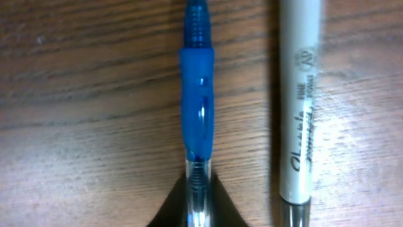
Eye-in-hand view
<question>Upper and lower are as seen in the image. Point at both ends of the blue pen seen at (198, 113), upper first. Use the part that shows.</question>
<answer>(198, 0) and (198, 226)</answer>
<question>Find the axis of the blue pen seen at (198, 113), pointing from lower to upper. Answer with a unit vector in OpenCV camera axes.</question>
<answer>x=0.00, y=-0.96, z=-0.29</answer>
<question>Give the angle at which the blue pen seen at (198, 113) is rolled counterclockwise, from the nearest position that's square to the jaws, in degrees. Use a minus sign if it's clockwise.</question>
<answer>0</answer>
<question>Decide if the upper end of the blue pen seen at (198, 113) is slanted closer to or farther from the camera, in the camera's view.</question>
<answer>closer</answer>
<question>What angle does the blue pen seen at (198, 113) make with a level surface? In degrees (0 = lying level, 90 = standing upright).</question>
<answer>6 degrees</answer>
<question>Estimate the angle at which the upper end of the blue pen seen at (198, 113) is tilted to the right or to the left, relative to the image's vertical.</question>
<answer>0 degrees</answer>
